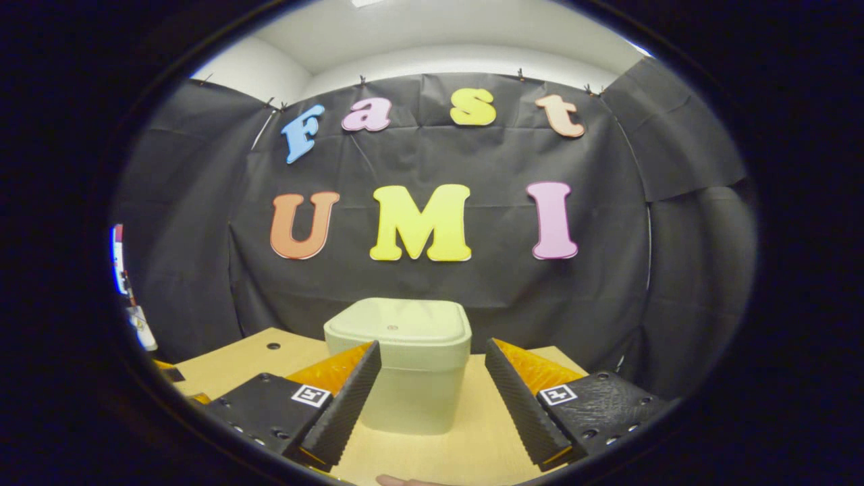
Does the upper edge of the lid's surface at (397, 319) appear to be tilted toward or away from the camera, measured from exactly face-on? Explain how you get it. Normal (right, down, forward): x=0.02, y=-1.00, z=0.03
Result: Away
